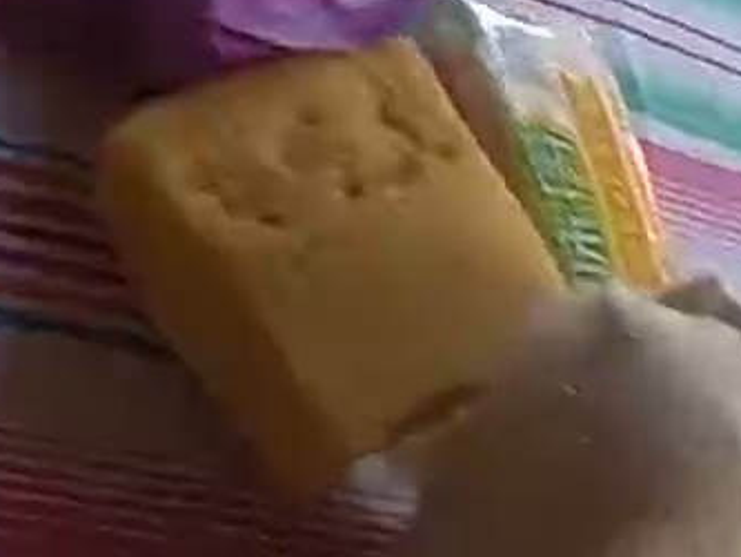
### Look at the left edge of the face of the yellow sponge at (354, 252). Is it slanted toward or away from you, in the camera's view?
Toward me.

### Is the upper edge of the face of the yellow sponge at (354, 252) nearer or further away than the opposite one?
Further away.

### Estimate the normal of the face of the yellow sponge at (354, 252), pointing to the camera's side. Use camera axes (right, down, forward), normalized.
x=0.39, y=-0.53, z=-0.75

